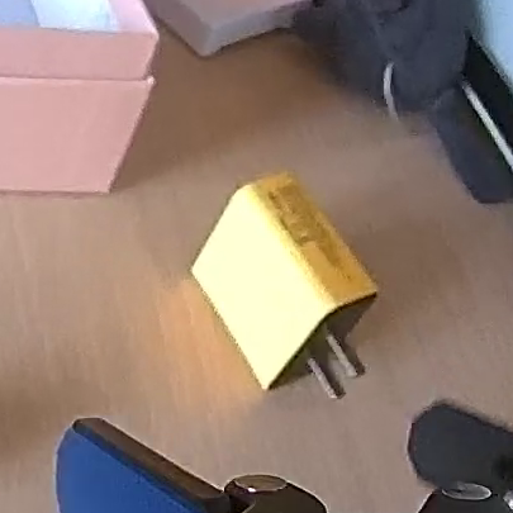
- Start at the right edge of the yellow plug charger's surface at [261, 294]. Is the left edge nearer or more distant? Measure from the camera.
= More distant
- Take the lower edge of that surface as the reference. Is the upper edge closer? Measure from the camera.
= Yes
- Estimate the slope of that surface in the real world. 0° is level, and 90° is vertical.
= 89 degrees
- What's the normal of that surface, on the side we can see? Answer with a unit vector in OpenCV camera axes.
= [-0.74, 0.20, -0.64]
